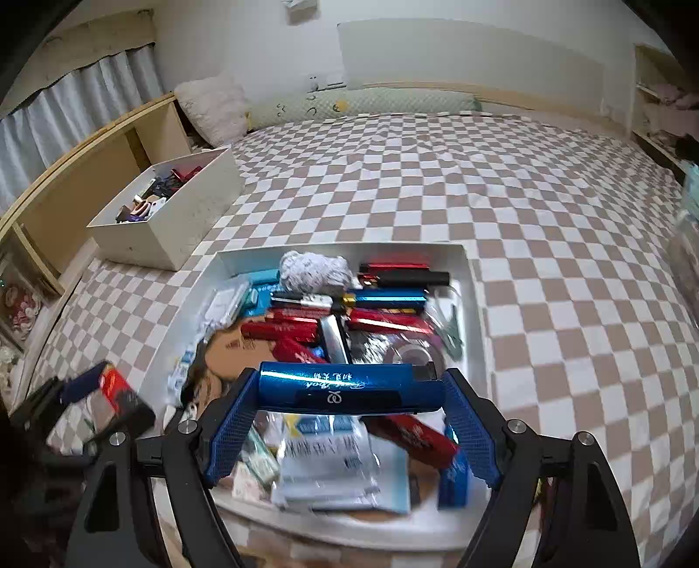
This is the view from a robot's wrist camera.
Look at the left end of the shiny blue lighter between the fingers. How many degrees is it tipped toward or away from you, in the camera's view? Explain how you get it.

Ends: left <258, 385>; right <444, 388>
Axis, right to left (right, down, forward): [-1.00, -0.04, -0.04]
Result: toward by 4 degrees

